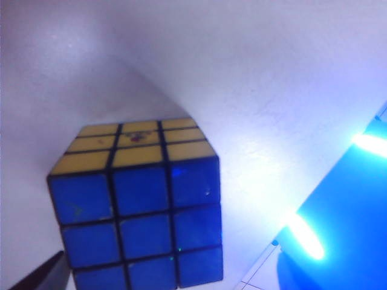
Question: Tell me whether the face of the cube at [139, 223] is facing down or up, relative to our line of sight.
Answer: down

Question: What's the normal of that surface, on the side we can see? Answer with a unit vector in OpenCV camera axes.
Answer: (0.17, 0.33, -0.93)

